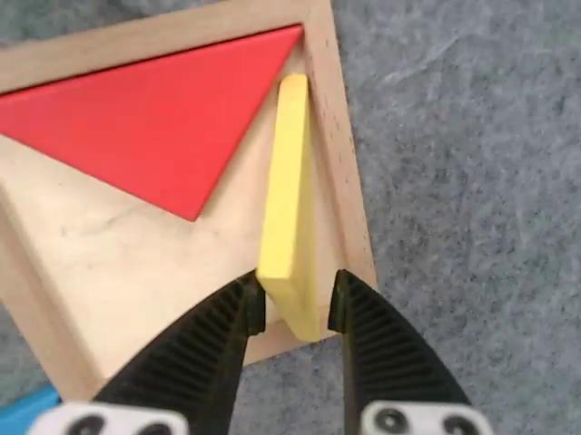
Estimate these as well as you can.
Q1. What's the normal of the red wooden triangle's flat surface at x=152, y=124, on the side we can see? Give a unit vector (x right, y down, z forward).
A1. (0.24, 0.29, -0.93)

